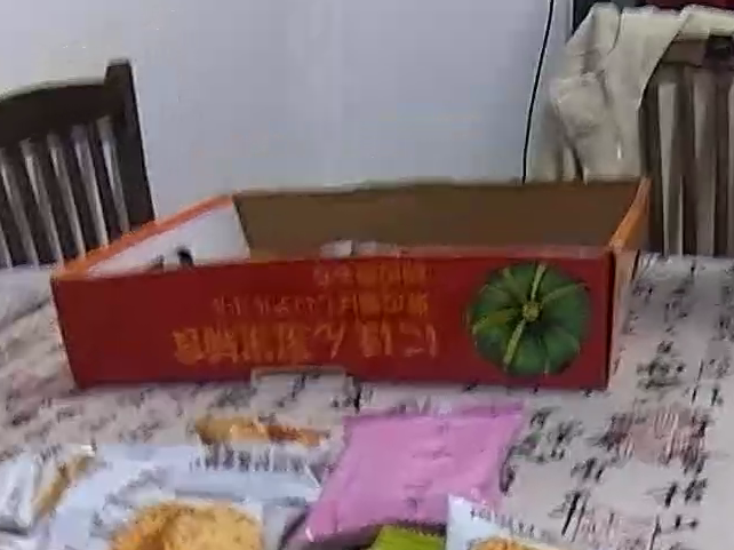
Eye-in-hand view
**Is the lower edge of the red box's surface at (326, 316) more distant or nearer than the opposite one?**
more distant

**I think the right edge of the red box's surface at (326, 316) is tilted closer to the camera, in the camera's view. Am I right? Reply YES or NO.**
YES

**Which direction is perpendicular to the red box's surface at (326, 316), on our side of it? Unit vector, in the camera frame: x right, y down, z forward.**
x=-0.35, y=0.32, z=-0.88

